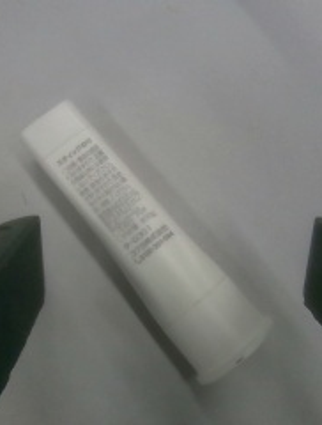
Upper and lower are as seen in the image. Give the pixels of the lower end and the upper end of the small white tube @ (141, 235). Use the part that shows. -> (240, 362) and (46, 114)
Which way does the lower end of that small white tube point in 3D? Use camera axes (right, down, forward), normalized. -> x=0.62, y=0.77, z=-0.15
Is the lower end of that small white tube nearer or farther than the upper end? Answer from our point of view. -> nearer
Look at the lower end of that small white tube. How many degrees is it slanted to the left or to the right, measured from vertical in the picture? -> to the right by 38 degrees
